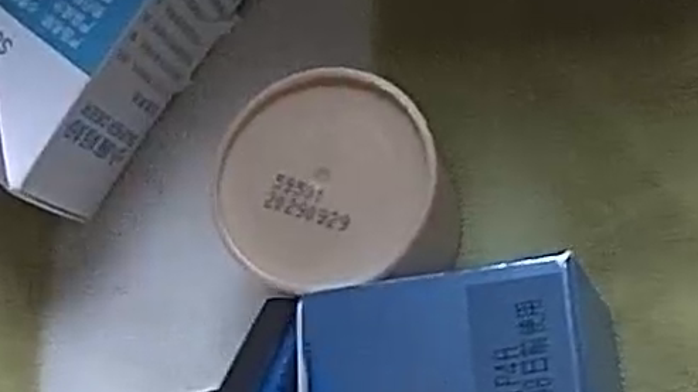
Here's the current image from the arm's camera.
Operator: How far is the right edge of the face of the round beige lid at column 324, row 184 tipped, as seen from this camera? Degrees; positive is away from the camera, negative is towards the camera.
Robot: -18
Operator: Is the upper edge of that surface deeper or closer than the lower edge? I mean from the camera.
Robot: deeper
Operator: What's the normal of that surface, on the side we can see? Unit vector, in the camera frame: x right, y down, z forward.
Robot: (-0.27, -0.28, -0.92)
